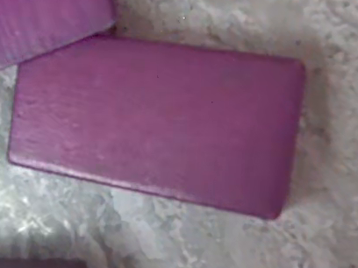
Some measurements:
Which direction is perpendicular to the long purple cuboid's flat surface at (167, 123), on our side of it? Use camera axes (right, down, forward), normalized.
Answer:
[-0.24, 0.02, -0.97]
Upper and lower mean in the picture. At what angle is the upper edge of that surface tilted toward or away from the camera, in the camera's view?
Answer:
0°.
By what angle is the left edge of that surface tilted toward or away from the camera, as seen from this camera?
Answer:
15° away from the camera.
